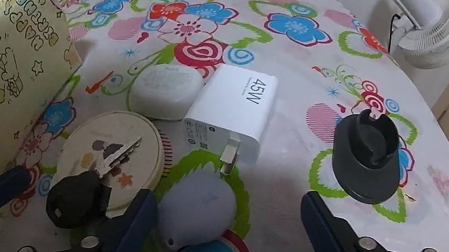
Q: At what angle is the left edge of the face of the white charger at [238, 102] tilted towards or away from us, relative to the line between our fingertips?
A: 1 degree towards
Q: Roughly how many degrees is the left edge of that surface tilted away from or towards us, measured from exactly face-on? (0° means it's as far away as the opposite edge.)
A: 3 degrees towards
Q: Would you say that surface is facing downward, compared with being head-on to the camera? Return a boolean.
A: false
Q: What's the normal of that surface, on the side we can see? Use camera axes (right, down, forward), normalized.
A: (0.00, -0.64, -0.77)
